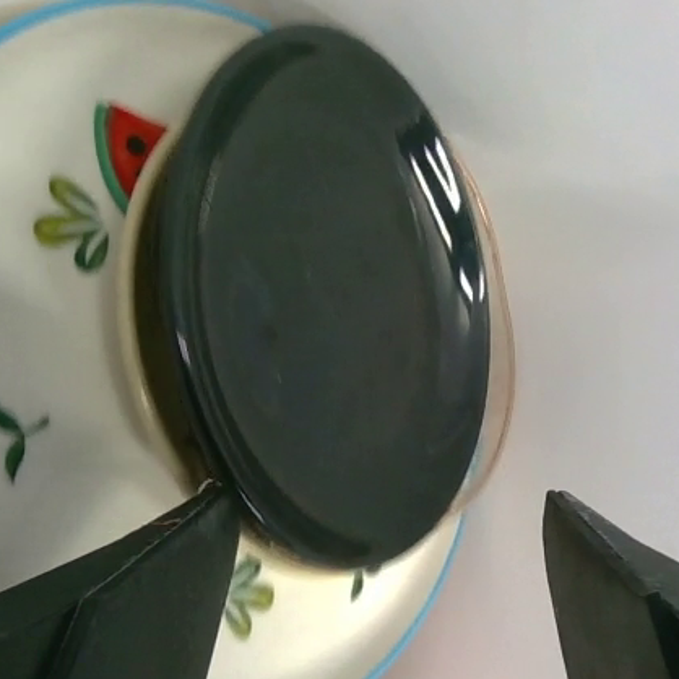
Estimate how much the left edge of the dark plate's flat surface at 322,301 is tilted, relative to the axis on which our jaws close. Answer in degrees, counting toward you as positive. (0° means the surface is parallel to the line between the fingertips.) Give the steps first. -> Normal (right, down, forward): (0.71, -0.06, -0.70)
Line between the fingertips: (0.99, 0.00, -0.12)
Result: 52
